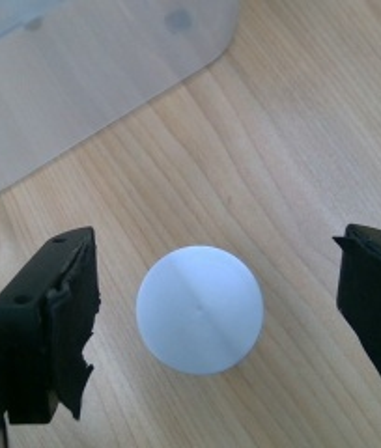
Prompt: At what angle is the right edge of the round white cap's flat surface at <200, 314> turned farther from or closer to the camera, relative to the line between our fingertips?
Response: closer by 1°

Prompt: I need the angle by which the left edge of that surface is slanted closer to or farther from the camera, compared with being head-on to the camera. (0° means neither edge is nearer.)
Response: closer by 1°

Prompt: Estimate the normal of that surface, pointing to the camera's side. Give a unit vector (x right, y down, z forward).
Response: [0.00, -0.16, -0.99]

